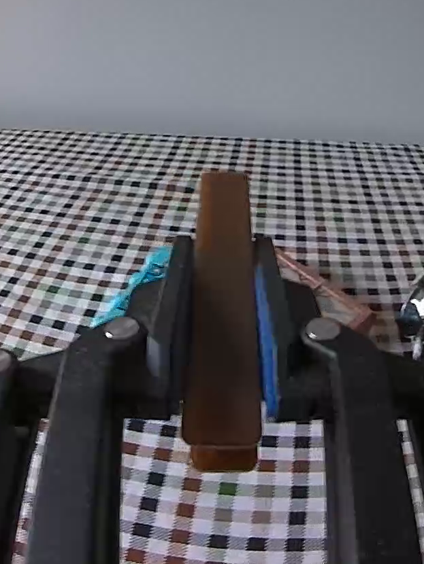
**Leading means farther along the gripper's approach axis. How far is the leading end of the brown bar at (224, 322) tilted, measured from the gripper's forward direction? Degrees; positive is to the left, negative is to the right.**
-1

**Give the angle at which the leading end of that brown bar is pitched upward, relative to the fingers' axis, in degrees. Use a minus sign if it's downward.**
19

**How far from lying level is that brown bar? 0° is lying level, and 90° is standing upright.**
7 degrees

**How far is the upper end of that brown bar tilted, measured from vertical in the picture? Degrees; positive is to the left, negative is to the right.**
-1

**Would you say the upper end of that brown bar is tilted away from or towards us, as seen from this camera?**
Away

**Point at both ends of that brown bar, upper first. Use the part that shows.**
(227, 172) and (221, 470)

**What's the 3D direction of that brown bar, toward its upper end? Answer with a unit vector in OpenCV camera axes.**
(0.04, -0.80, 0.60)

